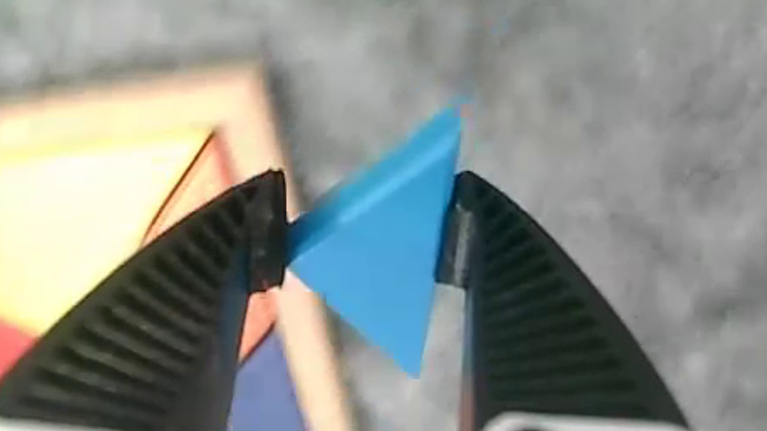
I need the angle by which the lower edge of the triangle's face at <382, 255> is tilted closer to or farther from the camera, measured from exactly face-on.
45 degrees farther
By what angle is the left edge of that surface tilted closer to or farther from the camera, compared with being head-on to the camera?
5 degrees closer
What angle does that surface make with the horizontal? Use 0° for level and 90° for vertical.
7 degrees
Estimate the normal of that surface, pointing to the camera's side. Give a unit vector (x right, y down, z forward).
(0.07, 0.67, -0.74)
